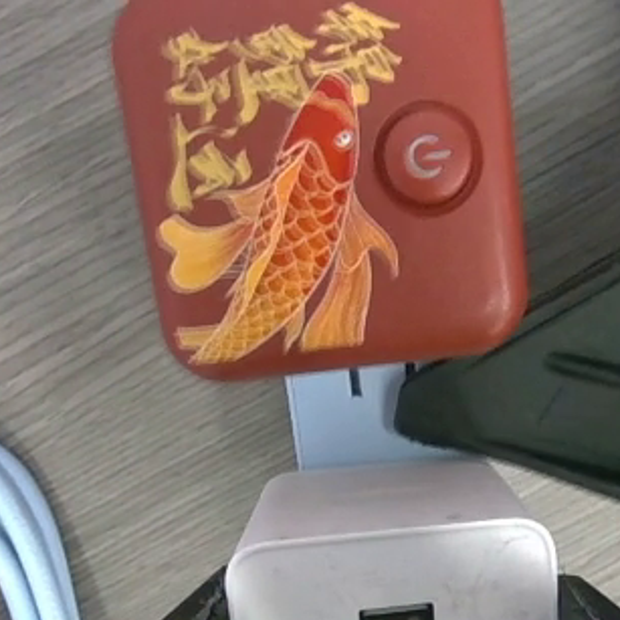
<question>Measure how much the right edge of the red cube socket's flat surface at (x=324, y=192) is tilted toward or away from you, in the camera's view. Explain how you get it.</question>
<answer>Normal (right, down, forward): (-0.09, 0.08, -0.99)
Result: Toward me by 4°</answer>
